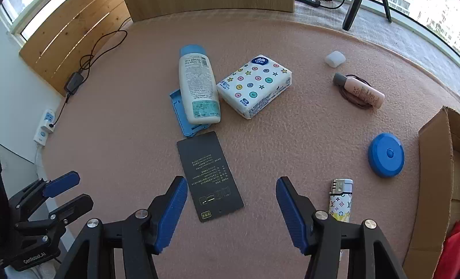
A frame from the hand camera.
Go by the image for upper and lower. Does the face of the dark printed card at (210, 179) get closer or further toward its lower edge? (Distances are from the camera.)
closer
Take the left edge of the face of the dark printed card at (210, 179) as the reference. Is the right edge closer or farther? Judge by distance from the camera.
closer
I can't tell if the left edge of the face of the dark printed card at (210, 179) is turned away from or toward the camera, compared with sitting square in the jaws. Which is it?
away
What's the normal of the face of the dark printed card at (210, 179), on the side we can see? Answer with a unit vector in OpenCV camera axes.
(-0.25, -0.39, -0.89)
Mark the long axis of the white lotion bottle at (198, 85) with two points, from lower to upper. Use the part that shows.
(206, 125) and (191, 44)
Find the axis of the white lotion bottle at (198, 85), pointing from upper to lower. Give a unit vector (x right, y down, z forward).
(0.24, 0.89, -0.39)
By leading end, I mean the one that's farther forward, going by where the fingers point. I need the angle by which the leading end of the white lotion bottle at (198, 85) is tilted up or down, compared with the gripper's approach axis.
up by 50 degrees
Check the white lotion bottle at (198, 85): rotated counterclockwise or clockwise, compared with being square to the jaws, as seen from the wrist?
counterclockwise
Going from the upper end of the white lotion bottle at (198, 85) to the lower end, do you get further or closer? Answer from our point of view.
closer
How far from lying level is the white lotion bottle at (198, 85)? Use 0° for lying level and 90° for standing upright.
3 degrees
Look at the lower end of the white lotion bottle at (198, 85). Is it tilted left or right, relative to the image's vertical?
right
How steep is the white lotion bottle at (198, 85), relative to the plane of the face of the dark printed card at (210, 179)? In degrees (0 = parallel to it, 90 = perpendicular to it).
3 degrees
